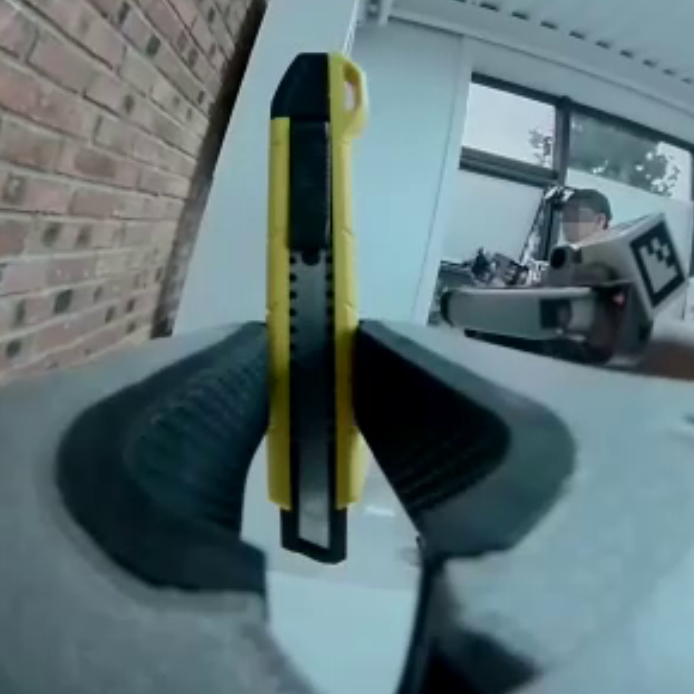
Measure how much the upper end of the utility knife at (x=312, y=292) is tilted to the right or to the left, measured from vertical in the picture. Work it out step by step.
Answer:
Ends: upper (x=309, y=53); lower (x=316, y=563)
Result: 1° left
